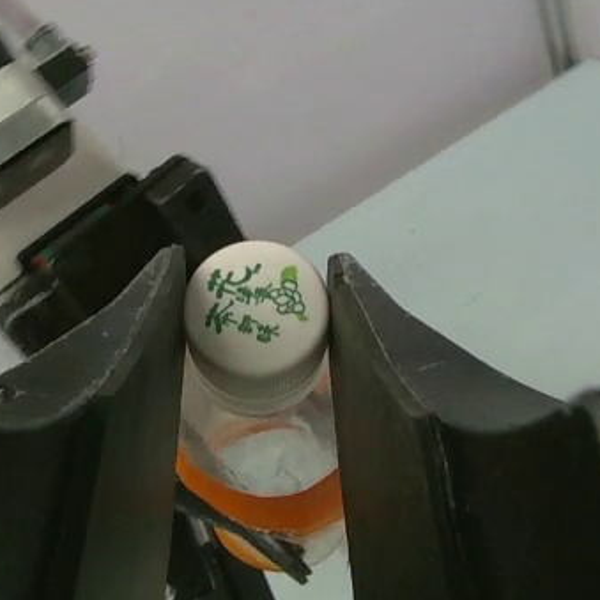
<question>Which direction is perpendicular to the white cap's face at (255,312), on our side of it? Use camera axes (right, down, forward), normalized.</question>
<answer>(-0.12, -0.19, -0.97)</answer>
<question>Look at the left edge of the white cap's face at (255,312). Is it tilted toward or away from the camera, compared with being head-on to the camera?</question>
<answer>Away from the camera</answer>
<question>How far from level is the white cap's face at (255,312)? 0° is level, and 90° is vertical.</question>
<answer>36 deg</answer>
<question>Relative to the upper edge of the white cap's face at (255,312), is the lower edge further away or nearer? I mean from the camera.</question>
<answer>Nearer</answer>
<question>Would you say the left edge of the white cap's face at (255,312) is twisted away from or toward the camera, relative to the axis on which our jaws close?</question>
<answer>Away from the camera</answer>
